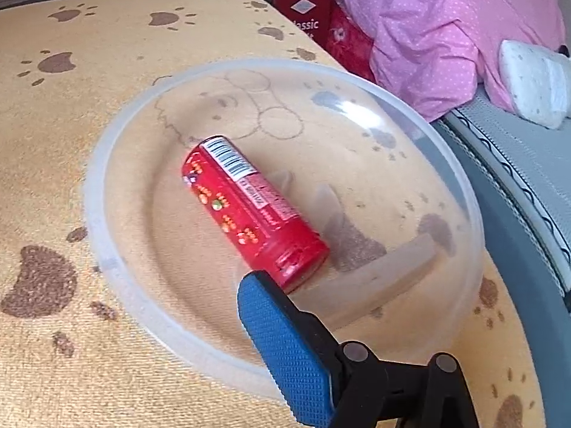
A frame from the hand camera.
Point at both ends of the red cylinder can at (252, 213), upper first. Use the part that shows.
(194, 148) and (306, 279)
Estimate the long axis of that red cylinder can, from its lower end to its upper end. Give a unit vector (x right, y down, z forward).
(-0.63, -0.67, 0.39)
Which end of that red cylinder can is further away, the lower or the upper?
Upper.
